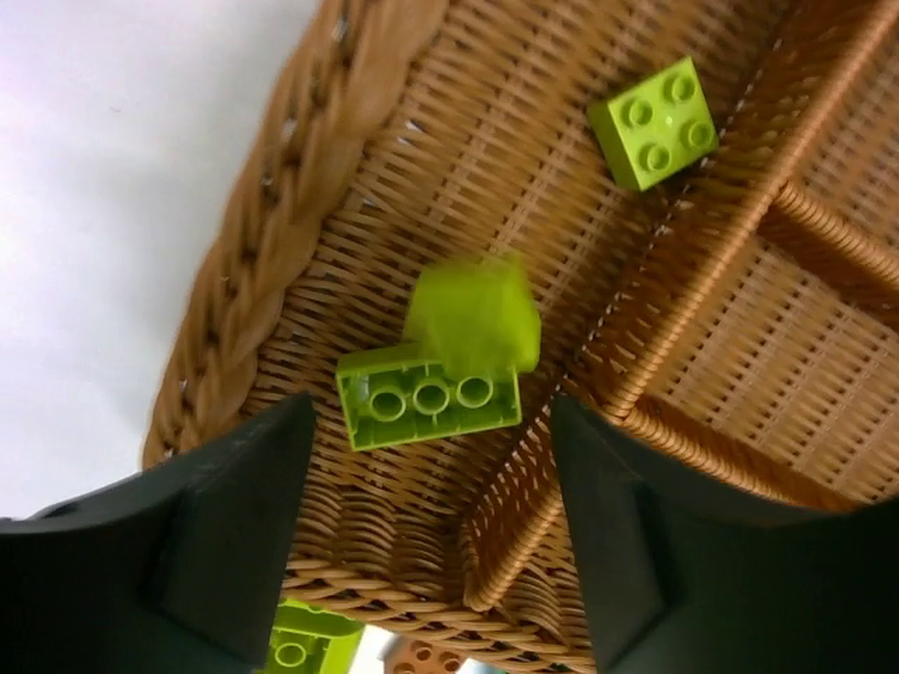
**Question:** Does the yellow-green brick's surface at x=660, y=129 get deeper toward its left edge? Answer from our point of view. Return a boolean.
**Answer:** False

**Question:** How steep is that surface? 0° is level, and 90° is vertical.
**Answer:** 2°.

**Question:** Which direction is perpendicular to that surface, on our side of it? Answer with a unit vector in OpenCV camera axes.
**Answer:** x=0.09, y=0.31, z=-0.95

